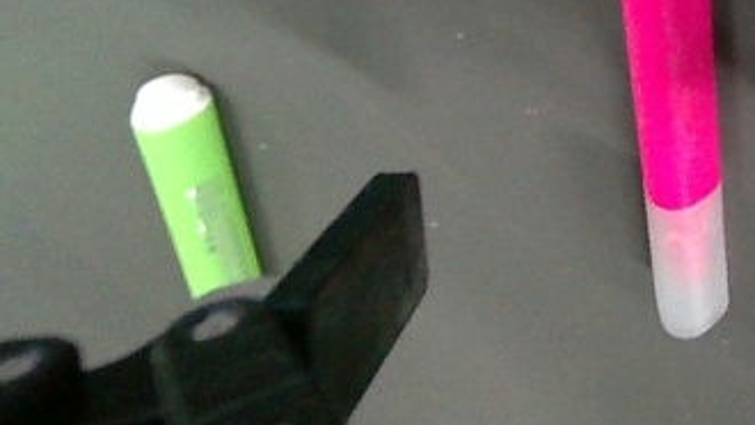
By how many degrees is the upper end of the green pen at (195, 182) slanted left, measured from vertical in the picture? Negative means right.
17

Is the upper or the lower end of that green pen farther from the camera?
The lower end

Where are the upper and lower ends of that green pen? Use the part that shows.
(163, 75) and (228, 291)

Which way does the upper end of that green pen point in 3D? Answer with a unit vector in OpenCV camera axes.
(-0.19, -0.73, -0.66)

